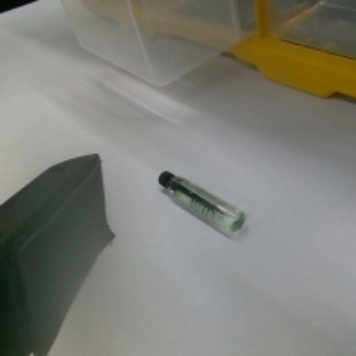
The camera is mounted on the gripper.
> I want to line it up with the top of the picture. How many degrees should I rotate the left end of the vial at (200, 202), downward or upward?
turn it 33° downward
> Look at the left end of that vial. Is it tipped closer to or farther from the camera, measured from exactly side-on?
farther from the camera
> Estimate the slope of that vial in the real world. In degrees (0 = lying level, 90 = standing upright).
1°
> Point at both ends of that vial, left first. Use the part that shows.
(159, 175) and (241, 228)
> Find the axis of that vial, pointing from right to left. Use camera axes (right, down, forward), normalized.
(-0.65, -0.41, 0.64)
